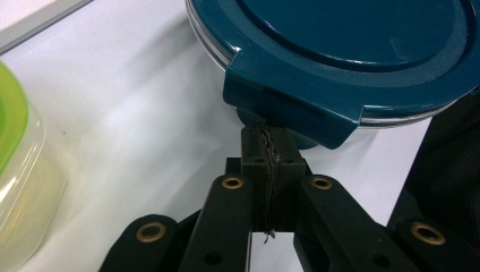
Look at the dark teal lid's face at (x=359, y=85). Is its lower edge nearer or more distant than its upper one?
nearer
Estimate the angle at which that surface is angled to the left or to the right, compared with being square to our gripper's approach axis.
right by 4°
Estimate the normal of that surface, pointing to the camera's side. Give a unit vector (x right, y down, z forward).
x=0.05, y=-0.36, z=-0.93
